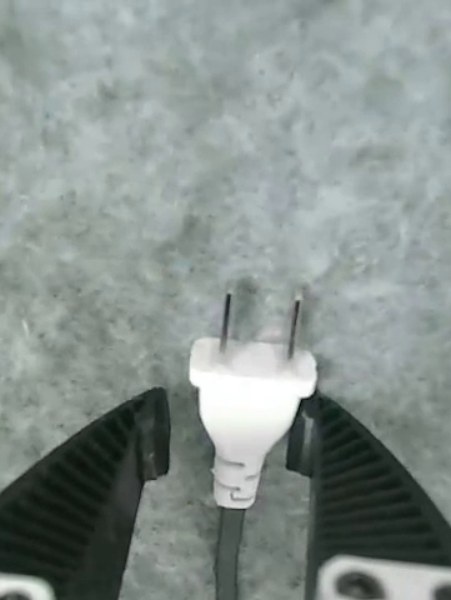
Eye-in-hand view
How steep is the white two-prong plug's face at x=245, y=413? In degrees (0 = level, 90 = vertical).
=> 3°
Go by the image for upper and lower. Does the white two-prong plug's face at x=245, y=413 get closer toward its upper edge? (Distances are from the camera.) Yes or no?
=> Yes
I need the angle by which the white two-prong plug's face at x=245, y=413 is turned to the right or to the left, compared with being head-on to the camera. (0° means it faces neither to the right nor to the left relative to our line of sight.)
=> 5° to the right
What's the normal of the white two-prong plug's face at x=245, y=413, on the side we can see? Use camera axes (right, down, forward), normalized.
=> (0.04, 0.40, -0.91)
